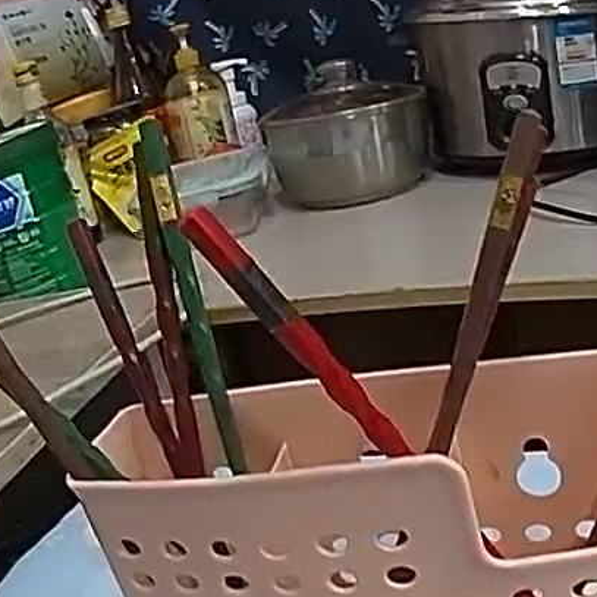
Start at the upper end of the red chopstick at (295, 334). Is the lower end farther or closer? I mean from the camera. farther
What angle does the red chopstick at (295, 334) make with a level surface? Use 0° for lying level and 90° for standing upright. 65°
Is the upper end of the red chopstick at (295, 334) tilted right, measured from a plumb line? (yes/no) no
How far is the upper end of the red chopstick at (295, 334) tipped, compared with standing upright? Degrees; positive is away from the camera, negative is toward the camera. -4
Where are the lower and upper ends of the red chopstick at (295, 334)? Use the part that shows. (406, 459) and (184, 210)
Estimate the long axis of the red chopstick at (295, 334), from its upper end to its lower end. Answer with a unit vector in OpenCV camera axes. (0.61, 0.71, 0.35)
